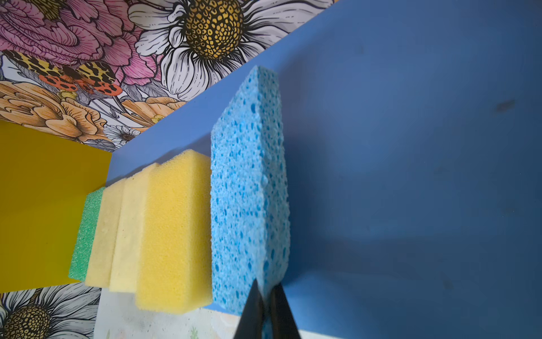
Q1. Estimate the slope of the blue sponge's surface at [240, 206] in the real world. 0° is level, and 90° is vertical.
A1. 22 degrees.

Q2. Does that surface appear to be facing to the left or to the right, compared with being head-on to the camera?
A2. Left.

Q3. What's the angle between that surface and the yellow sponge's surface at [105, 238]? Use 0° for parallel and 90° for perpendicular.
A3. 22 degrees.

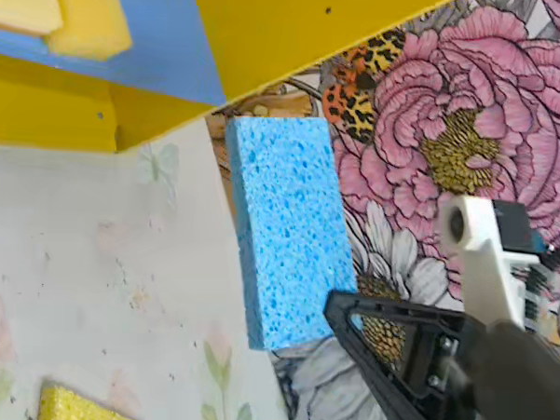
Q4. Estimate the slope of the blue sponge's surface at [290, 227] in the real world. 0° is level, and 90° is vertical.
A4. 30 degrees.

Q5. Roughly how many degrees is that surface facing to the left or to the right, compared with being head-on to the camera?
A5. Right by 40 degrees.

